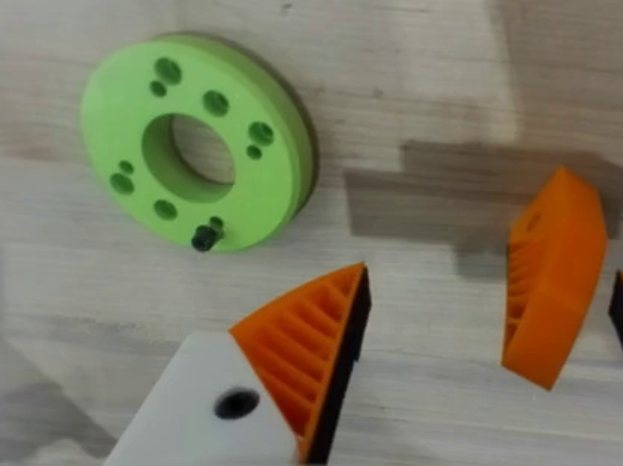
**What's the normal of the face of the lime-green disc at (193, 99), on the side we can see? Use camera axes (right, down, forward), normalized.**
[-0.34, 0.49, -0.81]

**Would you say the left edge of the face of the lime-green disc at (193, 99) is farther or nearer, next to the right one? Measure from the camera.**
farther

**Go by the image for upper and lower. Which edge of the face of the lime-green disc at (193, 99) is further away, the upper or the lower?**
lower

